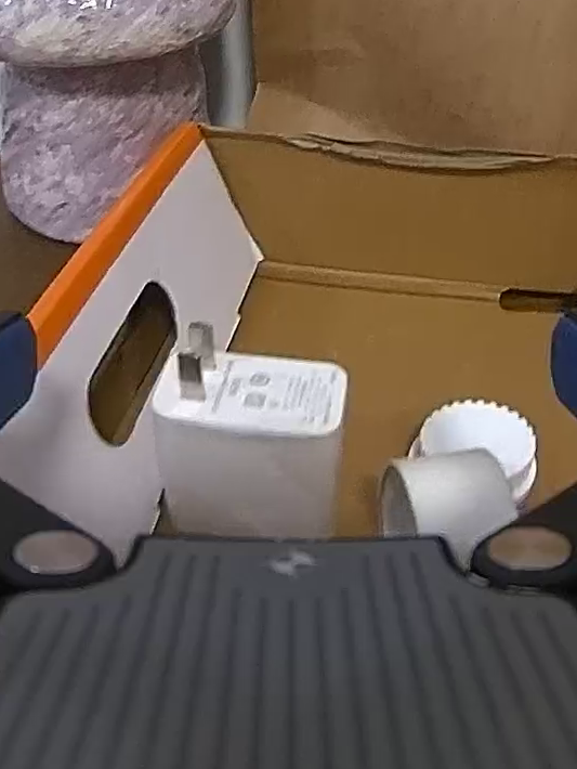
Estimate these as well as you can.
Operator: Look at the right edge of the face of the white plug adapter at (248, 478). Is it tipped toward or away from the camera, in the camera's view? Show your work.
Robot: Normal (right, down, forward): [-0.14, 0.67, -0.73]
Result: Toward.
